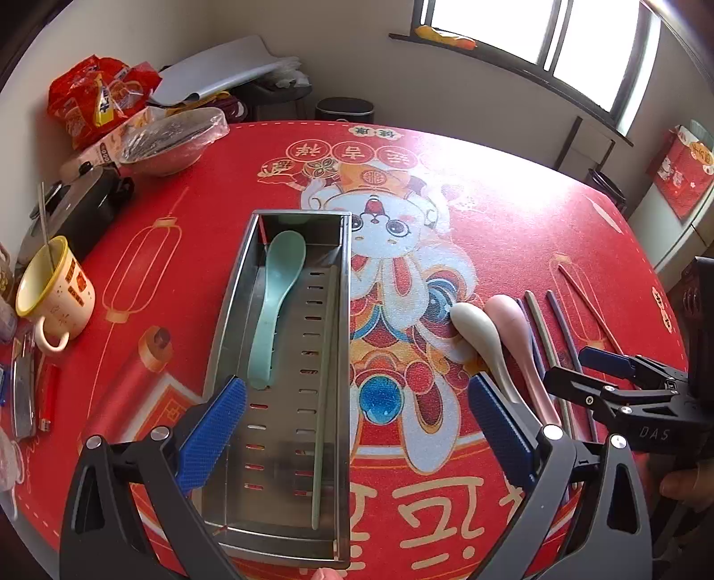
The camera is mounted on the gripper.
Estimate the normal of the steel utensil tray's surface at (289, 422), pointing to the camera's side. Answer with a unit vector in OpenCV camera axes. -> [0.08, -0.56, -0.82]
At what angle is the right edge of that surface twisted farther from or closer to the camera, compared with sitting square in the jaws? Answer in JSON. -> {"direction": "farther", "degrees": 3}
